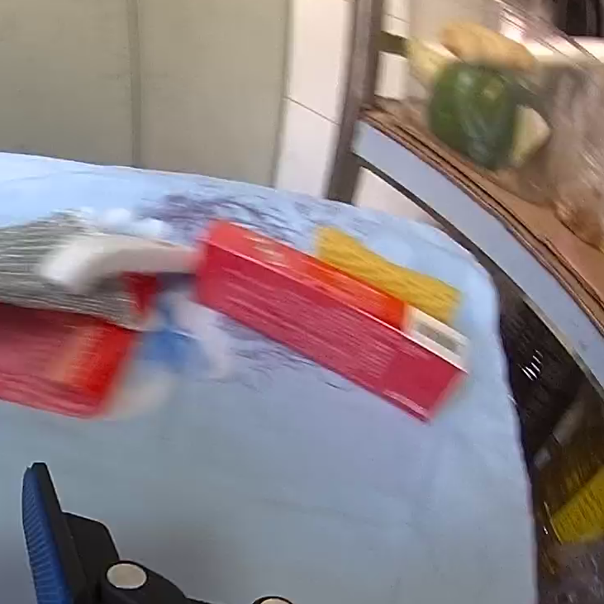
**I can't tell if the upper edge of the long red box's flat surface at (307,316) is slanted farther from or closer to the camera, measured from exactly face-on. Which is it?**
closer

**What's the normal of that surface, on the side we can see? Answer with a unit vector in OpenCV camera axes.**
[-0.30, 0.57, -0.76]

